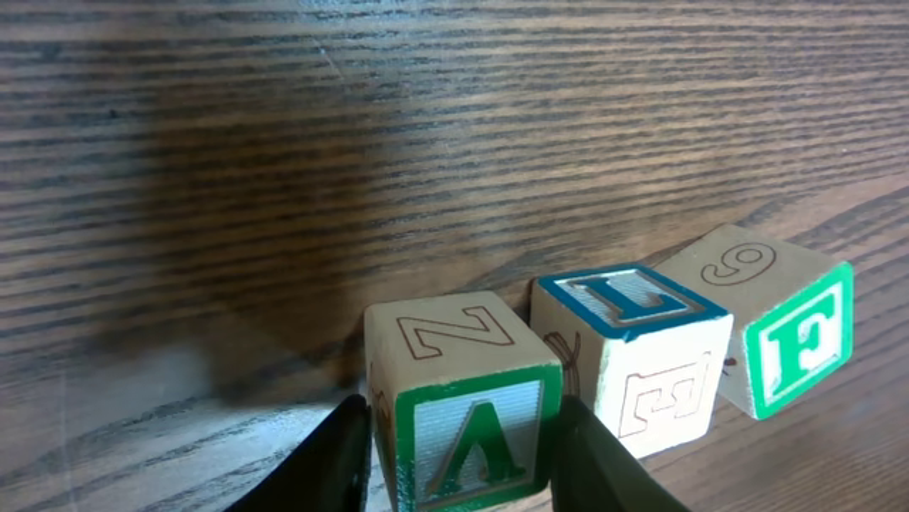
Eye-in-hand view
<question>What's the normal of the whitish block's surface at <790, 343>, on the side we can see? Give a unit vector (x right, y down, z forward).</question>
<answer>x=0.29, y=0.29, z=-0.91</answer>
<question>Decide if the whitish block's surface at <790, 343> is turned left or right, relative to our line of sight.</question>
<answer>Right.</answer>
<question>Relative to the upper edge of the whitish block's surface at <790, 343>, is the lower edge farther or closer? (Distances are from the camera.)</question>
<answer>Farther.</answer>
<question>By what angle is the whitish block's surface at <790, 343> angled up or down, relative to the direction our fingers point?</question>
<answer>8° up.</answer>
